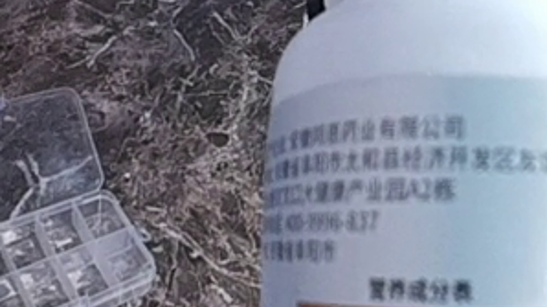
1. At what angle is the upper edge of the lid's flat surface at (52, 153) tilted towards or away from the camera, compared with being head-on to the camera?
away by 45 degrees
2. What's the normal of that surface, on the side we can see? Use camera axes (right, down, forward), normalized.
[0.24, -0.71, -0.67]
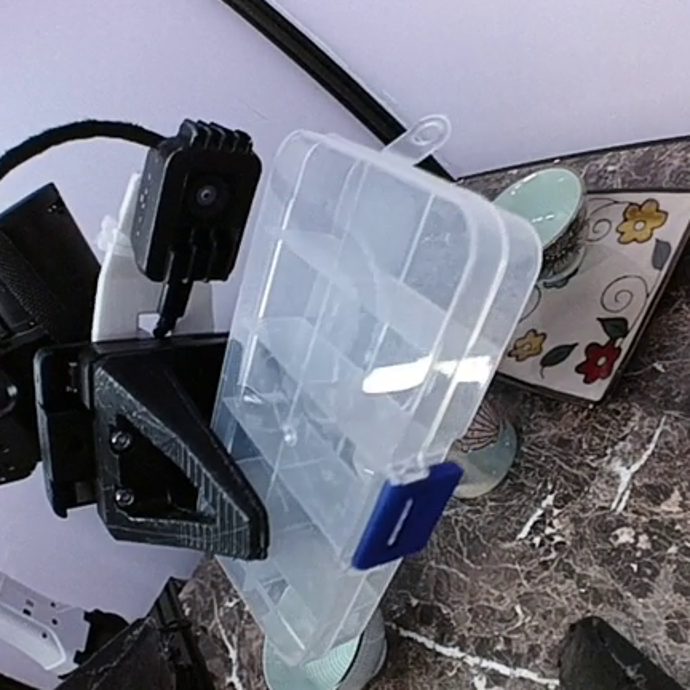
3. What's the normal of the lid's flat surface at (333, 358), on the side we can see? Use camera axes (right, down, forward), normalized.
[-0.76, 0.06, -0.65]
